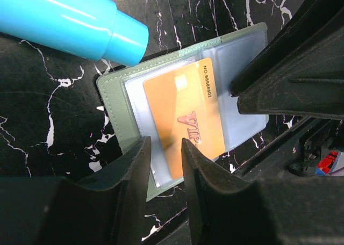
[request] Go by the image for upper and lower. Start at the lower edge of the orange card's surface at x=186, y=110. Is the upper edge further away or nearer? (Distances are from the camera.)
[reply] Nearer
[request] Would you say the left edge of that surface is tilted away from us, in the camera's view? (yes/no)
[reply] No
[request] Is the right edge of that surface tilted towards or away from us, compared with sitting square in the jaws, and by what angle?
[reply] Away by 25°
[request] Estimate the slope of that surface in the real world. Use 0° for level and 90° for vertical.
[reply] 6°
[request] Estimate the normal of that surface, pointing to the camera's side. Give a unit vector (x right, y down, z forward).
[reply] (0.44, 0.30, -0.84)
